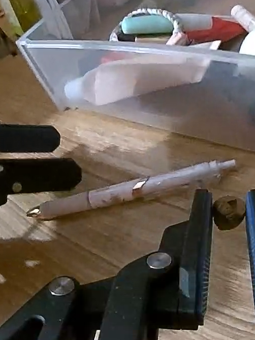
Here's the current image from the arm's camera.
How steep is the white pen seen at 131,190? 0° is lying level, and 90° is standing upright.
1 degree
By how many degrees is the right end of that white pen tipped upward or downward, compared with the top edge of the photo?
14 degrees up
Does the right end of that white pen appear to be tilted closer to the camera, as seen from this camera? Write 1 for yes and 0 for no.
1
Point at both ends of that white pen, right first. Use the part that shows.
235,162 and 27,214
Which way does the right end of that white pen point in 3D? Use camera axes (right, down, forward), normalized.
(0.93, -0.25, -0.29)
